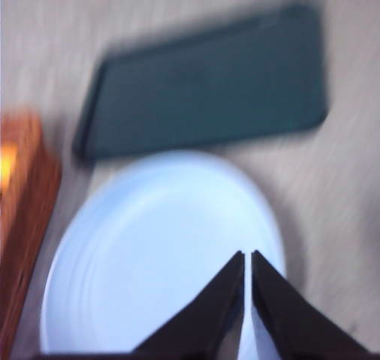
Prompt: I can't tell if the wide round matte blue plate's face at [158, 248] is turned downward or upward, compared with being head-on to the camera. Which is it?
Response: upward

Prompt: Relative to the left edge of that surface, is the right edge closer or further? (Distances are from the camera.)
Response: closer

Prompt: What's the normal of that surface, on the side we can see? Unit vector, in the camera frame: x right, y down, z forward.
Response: [-0.51, -0.35, -0.78]

